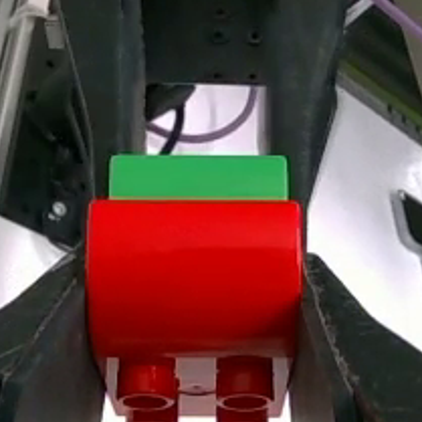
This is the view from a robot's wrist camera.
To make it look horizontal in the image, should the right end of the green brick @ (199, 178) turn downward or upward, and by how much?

turn it up by 1°

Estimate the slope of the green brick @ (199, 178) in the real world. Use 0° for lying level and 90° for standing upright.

40°

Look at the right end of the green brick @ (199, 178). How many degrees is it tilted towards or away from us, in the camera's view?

towards by 1°

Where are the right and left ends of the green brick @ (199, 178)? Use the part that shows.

(287, 179) and (110, 176)

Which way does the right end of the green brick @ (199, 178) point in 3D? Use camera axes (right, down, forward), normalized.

[1.00, 0.02, 0.00]

